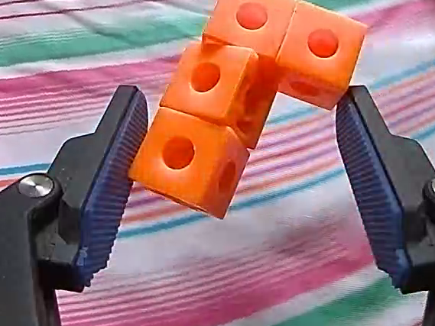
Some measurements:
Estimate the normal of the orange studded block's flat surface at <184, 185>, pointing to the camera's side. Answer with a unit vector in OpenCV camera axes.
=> (-0.12, -0.14, -0.98)
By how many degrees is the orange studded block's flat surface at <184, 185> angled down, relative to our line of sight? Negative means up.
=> -6
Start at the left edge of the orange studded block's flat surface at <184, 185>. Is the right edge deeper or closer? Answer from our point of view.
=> Closer.
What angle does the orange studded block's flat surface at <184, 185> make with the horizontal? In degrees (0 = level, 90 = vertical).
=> 18°.
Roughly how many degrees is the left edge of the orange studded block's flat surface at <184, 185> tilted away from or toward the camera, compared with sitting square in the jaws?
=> 5° away.
